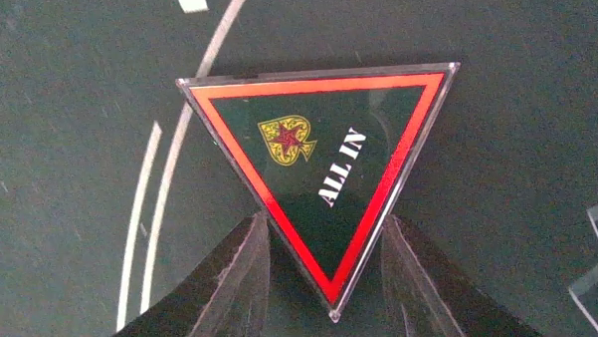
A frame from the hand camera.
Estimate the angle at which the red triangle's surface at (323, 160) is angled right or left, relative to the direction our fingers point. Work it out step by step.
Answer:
Normal (right, down, forward): (-0.02, 0.16, -0.99)
Fingers: (0.05, -0.59, 0.81)
Result: Right by 3°
